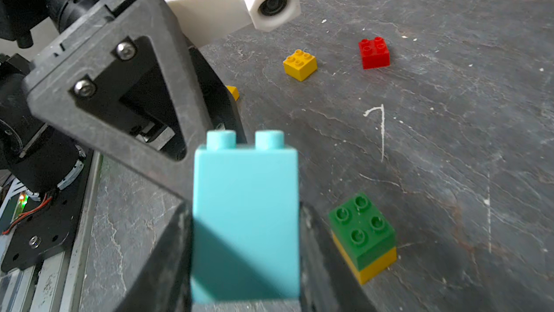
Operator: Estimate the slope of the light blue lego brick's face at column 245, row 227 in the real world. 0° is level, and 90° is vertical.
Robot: 48 deg
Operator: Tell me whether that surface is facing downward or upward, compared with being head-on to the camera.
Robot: downward
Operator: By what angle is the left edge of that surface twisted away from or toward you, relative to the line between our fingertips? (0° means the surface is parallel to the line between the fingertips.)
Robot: toward me by 1 deg
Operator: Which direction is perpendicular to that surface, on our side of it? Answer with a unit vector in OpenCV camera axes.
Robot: x=0.10, y=0.11, z=-0.99
